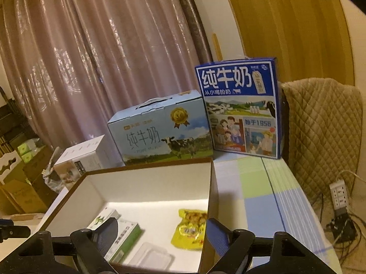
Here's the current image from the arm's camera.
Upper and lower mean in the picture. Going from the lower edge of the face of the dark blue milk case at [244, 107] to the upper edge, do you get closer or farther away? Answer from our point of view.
Closer.
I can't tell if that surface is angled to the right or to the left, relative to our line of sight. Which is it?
Left.
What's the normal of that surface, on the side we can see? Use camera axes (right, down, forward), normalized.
(-0.55, 0.45, -0.70)
